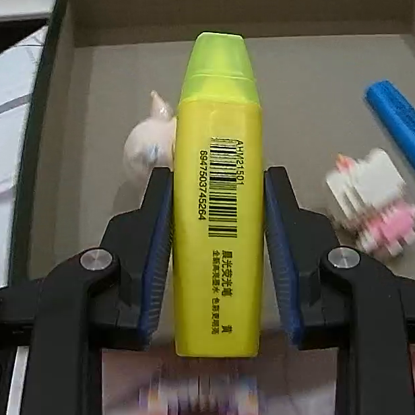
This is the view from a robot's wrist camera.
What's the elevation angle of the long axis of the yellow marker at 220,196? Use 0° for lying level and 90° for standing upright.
10 degrees.
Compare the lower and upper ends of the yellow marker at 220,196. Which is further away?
Upper.
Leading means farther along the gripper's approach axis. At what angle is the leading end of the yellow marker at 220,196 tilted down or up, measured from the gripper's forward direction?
Up by 41 degrees.
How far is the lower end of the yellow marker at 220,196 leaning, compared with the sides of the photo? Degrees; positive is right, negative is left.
0
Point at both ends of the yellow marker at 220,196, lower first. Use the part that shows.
219,356 and 219,33
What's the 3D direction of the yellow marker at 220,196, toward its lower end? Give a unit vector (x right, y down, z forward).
[-0.01, 0.96, -0.27]
